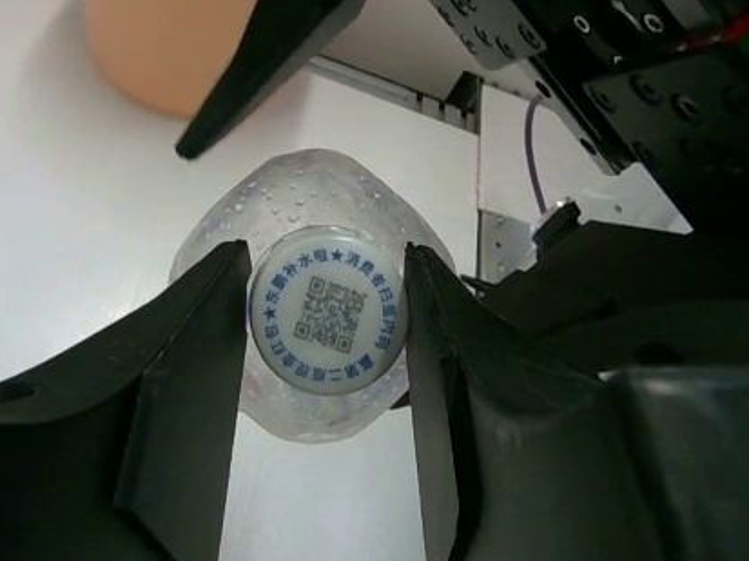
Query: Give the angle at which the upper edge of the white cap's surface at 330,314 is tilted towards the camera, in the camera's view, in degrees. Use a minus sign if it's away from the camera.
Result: 5
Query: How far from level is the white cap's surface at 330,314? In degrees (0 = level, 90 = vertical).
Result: 35°
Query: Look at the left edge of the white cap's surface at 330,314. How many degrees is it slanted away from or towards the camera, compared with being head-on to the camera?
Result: towards the camera by 3°
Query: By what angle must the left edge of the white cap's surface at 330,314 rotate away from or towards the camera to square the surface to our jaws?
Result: turn it away from the camera by 5°
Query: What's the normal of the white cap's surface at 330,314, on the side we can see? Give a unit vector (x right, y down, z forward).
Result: [0.11, 0.04, -0.99]
